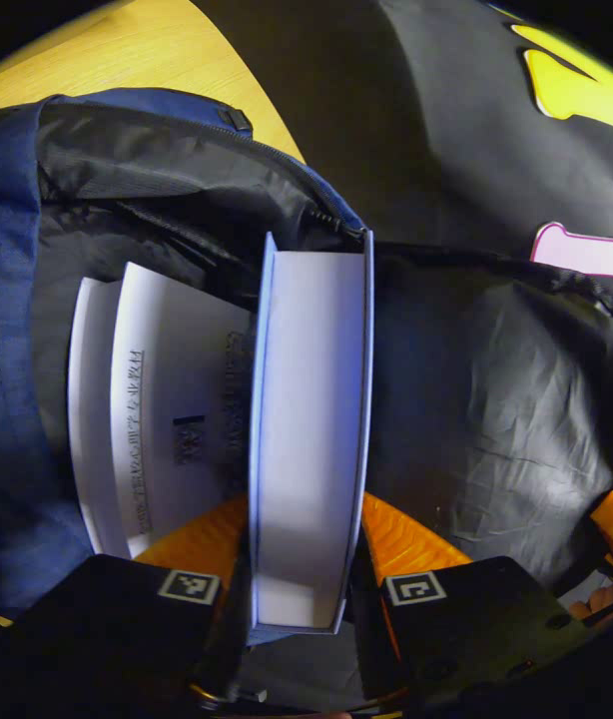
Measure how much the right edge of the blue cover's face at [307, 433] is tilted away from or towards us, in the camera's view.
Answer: 5° towards
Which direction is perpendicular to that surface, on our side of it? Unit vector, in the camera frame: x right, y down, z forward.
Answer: x=-0.08, y=-0.09, z=-0.99
